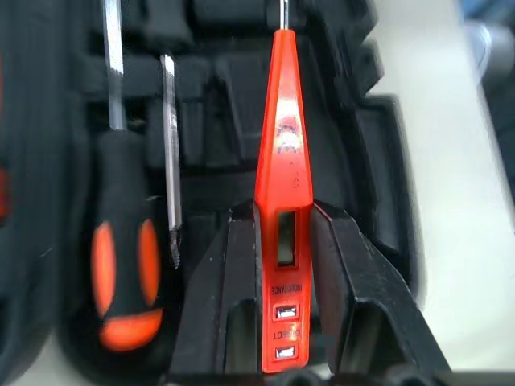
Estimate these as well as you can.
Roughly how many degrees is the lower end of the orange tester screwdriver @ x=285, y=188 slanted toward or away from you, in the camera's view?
0 deg
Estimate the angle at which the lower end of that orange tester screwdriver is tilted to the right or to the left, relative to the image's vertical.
0 deg
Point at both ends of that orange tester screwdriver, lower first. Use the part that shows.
x=285, y=373 and x=284, y=0
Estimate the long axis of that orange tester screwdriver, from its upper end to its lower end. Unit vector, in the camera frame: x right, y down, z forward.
(0.01, 1.00, 0.01)
